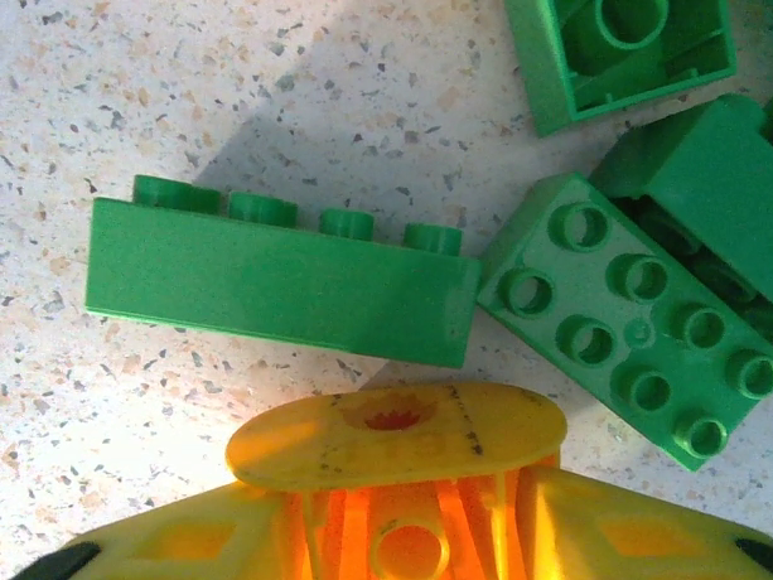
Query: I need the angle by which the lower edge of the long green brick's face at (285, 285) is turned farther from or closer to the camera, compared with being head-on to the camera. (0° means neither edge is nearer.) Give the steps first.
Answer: Normal (right, down, forward): [0.02, 0.13, -0.99]
Result: 7 degrees farther from the camera.
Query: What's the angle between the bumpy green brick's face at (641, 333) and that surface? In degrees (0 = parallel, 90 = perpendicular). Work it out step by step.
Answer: Normal (right, down, forward): [-0.01, 0.17, -0.99]
Other normal: [0.02, 0.13, -0.99]
Result: 3 degrees.
